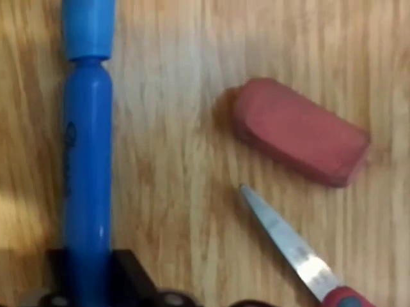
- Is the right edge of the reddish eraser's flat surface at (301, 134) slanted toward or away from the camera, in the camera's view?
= away
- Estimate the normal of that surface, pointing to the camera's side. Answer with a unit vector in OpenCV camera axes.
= (0.39, 0.00, -0.92)
